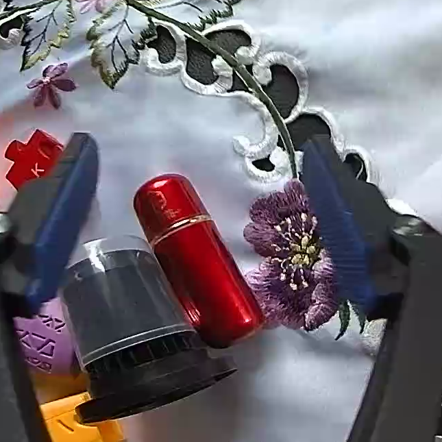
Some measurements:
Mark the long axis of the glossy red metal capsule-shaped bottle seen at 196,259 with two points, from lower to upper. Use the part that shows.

241,339 and 154,177

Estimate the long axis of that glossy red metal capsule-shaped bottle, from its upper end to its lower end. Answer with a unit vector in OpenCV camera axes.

(0.47, 0.86, -0.18)

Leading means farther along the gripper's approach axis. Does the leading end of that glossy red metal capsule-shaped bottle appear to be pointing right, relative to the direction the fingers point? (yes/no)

no

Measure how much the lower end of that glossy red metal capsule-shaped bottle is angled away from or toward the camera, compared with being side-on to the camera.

8 deg toward

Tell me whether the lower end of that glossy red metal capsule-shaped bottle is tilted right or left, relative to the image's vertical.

right

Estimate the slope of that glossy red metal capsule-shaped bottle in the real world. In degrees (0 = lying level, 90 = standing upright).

0 deg

